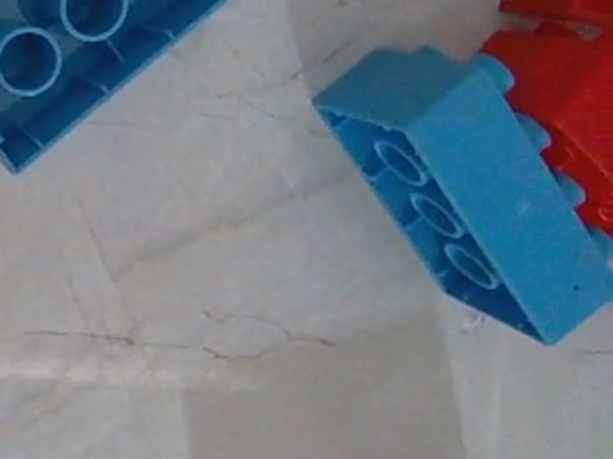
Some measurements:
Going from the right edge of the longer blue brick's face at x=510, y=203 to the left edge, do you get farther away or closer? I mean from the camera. Closer
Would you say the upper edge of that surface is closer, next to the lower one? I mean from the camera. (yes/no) Yes
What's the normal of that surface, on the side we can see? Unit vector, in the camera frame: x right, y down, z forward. x=0.51, y=0.29, z=-0.81
